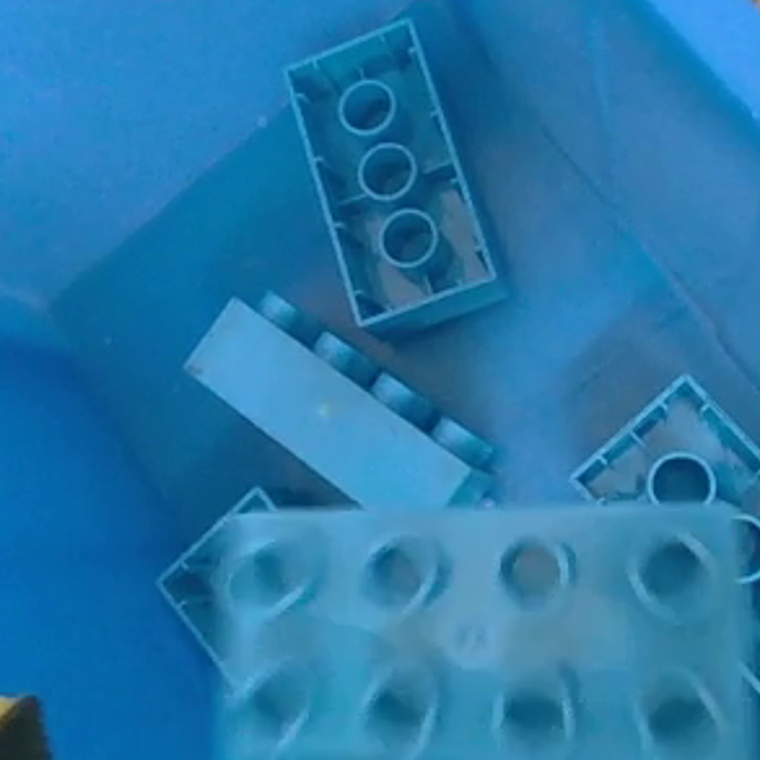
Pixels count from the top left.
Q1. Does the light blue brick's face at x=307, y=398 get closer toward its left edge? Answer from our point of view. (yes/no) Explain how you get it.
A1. Normal (right, down, forward): x=-0.27, y=-0.12, z=-0.95
Result: No

